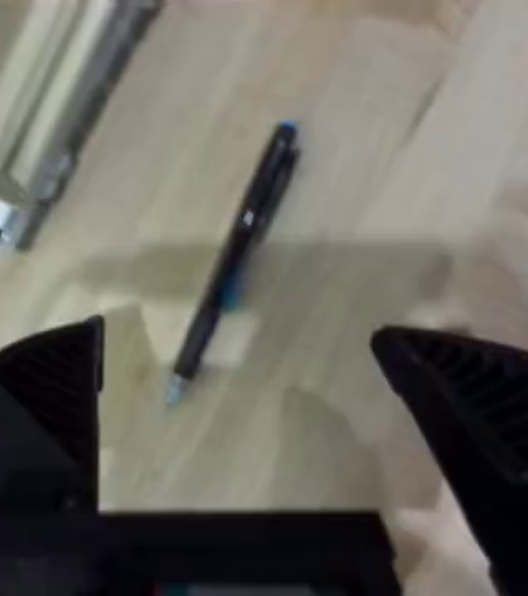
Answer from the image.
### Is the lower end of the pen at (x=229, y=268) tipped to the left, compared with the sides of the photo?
Yes.

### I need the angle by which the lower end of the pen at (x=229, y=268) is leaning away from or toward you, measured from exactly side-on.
Toward by 7 degrees.

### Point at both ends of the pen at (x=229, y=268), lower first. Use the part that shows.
(x=167, y=402) and (x=297, y=124)

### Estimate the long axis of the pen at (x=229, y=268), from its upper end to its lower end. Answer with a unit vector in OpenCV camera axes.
[-0.41, 0.91, -0.09]

